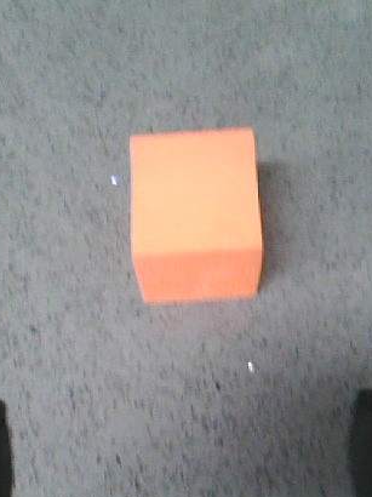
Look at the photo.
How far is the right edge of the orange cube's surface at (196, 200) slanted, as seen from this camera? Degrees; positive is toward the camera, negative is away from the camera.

2

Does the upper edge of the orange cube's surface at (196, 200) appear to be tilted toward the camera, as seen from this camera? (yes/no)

no

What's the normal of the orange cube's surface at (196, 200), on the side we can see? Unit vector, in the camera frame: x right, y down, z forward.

(-0.04, -0.44, -0.90)

